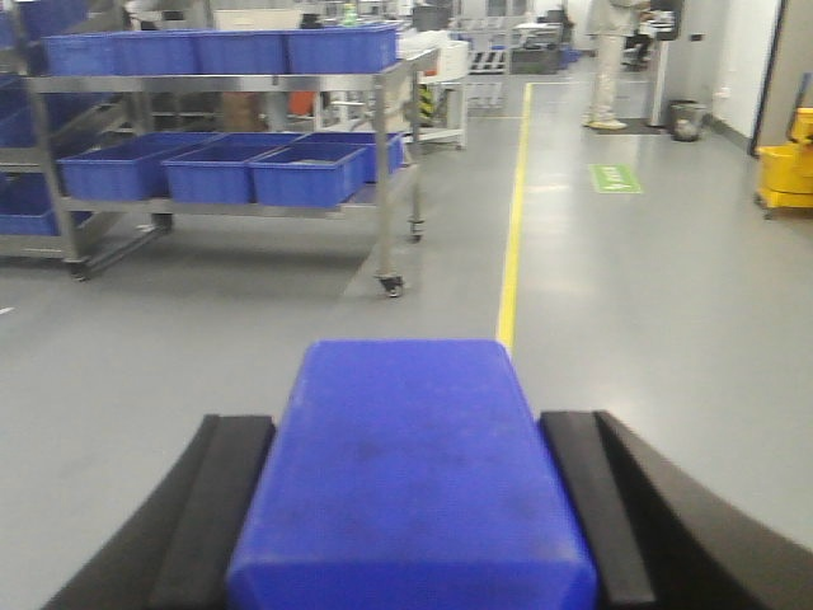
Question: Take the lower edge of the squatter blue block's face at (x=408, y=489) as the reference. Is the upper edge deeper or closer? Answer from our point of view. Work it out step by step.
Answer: Normal (right, down, forward): [-0.02, -0.92, -0.40]
Result: deeper

